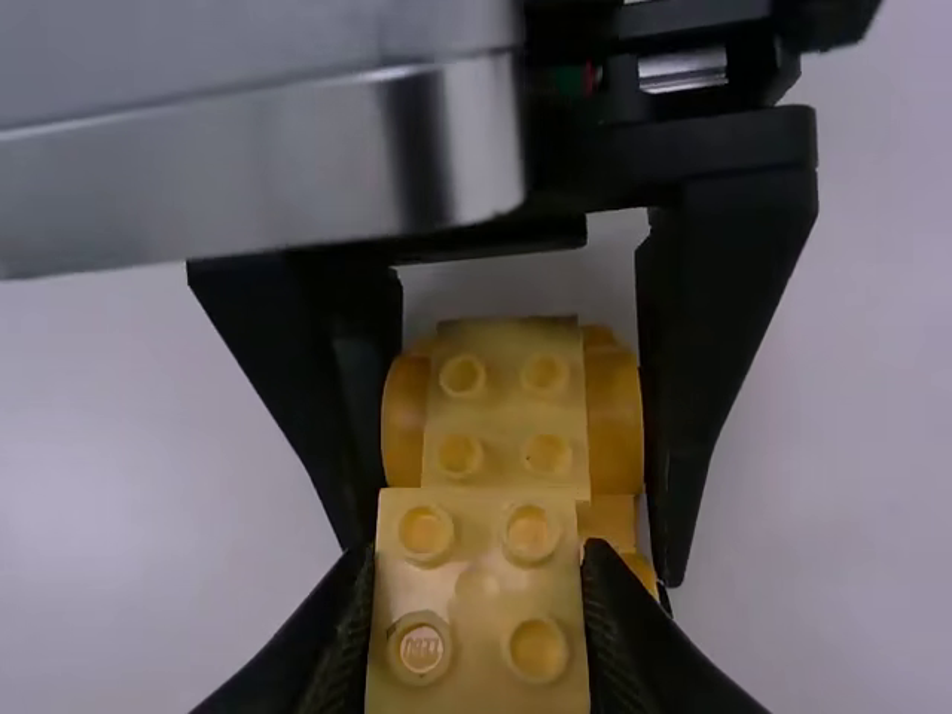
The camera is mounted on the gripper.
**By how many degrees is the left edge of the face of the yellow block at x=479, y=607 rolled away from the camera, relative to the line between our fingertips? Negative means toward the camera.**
1

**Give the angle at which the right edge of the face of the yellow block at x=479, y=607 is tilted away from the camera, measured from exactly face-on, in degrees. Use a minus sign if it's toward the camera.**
-1

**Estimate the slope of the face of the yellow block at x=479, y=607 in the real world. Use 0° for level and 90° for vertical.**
6°

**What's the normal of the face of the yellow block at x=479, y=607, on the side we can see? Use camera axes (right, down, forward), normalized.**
[-0.03, -0.45, -0.89]

